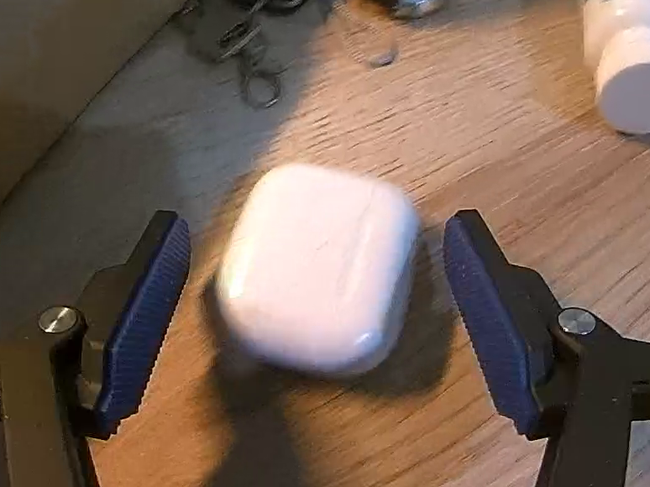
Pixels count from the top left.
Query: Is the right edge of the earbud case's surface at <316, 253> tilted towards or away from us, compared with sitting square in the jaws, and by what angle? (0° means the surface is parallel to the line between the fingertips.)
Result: Towards by 1 deg
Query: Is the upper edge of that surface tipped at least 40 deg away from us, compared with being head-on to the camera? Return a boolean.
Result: False
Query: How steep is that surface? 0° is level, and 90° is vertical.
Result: 1 deg
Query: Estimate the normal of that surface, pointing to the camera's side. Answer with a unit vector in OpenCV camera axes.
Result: [0.01, -0.41, -0.91]
